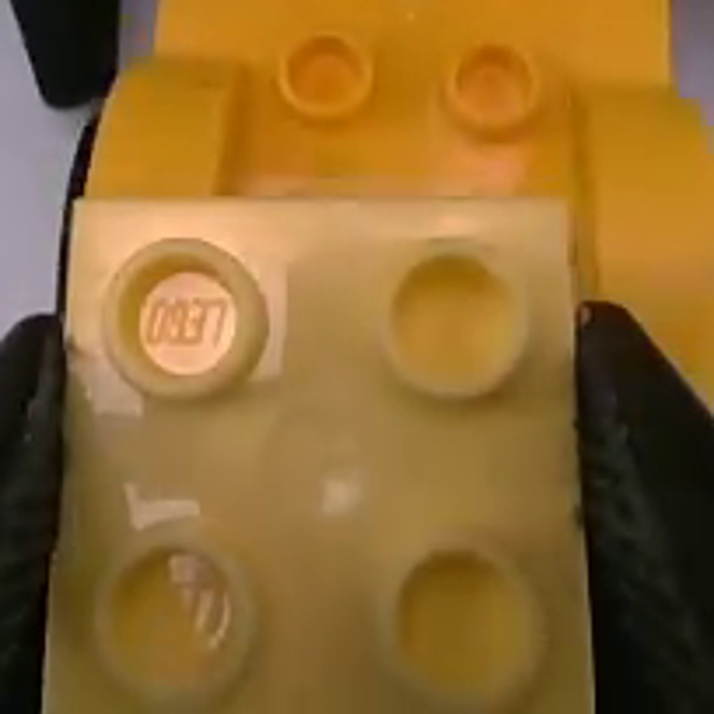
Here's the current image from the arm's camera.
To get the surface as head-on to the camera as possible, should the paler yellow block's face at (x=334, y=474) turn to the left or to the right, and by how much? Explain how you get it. Normal (right, down, forward): (0.00, -0.01, -1.00)
Result: turn it 1° right
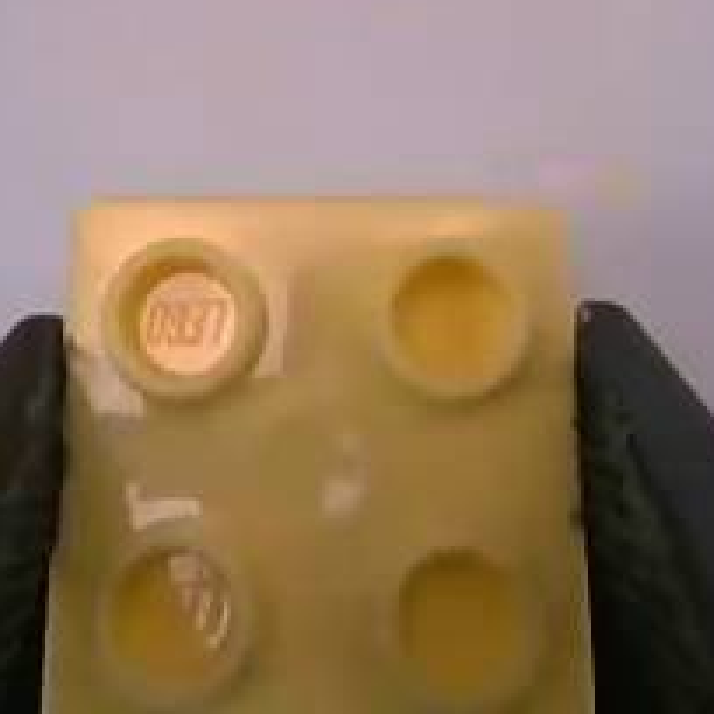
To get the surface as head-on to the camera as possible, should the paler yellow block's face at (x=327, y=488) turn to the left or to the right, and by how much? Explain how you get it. Normal (right, down, forward): (0.02, 0.12, -0.99)
Result: 0°
